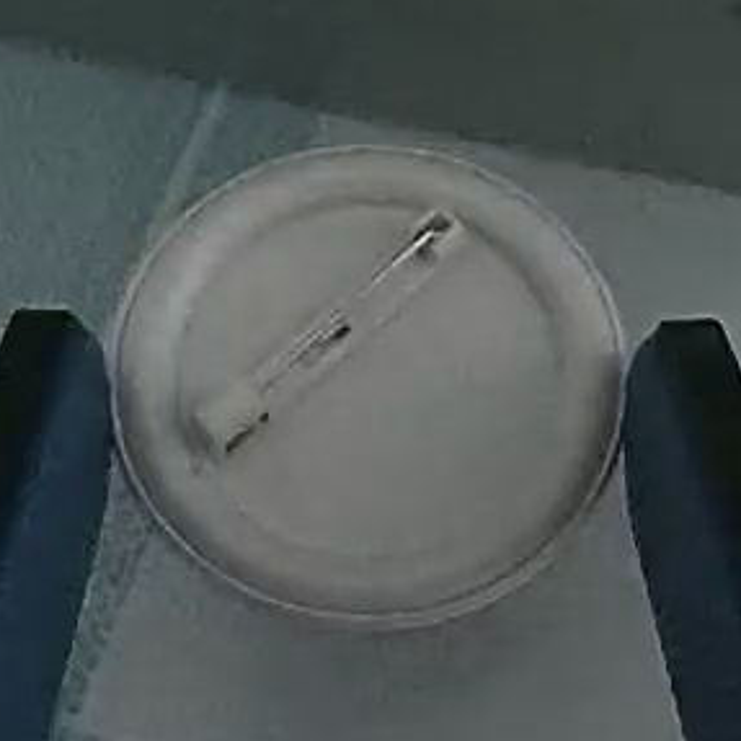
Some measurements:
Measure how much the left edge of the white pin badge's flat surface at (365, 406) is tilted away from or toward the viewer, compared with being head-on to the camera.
0 degrees.
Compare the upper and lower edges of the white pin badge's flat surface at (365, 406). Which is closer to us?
The lower edge.
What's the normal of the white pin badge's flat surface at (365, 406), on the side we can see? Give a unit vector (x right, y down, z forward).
x=0.01, y=-0.32, z=-0.95
